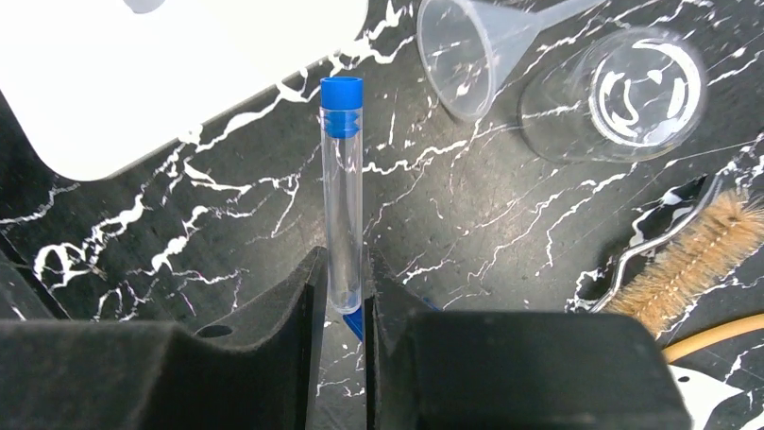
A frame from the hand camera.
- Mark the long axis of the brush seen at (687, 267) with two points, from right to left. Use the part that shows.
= (757, 201) and (626, 326)
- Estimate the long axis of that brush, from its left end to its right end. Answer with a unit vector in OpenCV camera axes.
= x=0.55, y=-0.78, z=-0.30
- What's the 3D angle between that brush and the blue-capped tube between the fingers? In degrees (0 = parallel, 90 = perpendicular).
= 34°
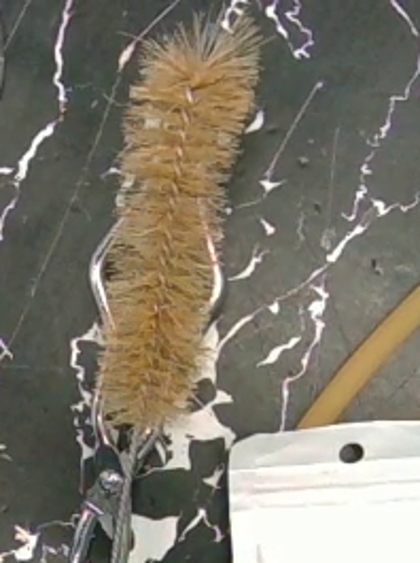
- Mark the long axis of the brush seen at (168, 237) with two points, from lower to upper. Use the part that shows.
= (140, 434) and (199, 14)
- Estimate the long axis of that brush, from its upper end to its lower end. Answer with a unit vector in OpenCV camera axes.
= x=-0.13, y=0.99, z=0.04
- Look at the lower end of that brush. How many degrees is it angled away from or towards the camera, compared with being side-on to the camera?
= 0°
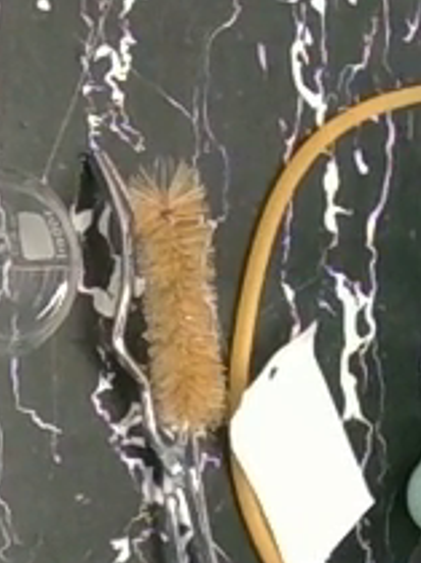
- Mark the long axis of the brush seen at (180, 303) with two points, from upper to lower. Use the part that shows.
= (168, 165) and (192, 438)
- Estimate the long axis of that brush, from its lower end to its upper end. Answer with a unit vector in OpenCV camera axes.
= x=-0.08, y=-0.96, z=-0.28
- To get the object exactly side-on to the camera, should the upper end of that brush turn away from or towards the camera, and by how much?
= turn it 17° away from the camera
